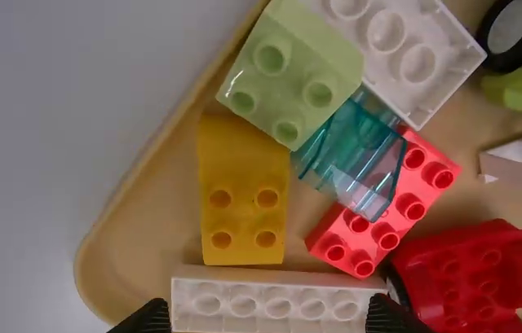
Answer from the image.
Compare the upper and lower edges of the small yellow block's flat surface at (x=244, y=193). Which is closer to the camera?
The upper edge.

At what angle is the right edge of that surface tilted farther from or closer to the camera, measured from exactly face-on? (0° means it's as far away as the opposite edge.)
Closer to the camera by 3 deg.

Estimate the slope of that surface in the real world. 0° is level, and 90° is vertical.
2 deg.

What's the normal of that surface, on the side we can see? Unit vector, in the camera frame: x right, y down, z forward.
[0.00, 0.31, -0.95]

